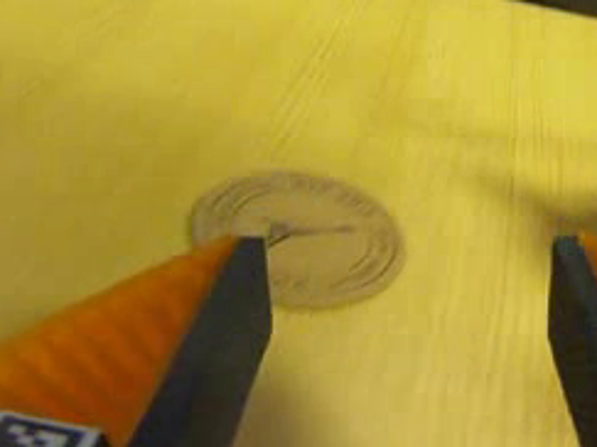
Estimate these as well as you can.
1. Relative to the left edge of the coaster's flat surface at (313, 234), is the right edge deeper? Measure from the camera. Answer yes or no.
Yes.
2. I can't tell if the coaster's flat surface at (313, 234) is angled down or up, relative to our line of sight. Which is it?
Up.
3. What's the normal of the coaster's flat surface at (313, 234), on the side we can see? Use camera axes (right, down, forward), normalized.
(0.13, -0.69, -0.71)
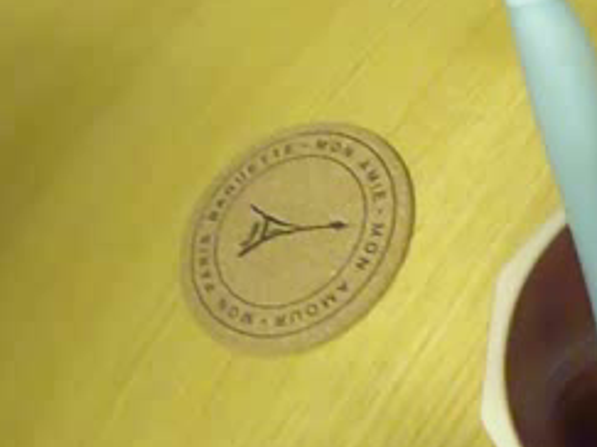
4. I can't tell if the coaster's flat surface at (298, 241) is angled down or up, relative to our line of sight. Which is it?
Up.
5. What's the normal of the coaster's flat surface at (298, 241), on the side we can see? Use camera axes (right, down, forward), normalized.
(-0.50, -0.45, -0.74)
